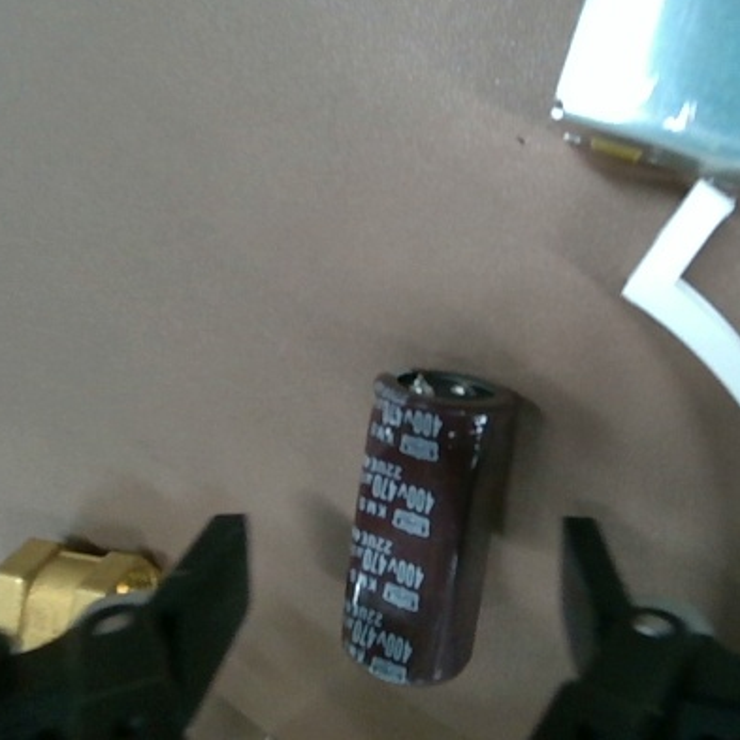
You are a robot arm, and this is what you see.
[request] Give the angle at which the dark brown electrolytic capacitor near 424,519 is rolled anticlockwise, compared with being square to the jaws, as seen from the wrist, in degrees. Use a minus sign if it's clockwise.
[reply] -10
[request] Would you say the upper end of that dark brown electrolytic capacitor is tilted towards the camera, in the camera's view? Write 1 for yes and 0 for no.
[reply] 1
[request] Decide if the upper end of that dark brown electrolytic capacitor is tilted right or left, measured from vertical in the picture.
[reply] Right.
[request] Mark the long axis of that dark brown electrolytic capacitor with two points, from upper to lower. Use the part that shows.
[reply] 447,373 and 399,683
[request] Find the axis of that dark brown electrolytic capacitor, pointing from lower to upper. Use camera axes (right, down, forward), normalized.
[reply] [0.13, -0.97, -0.22]
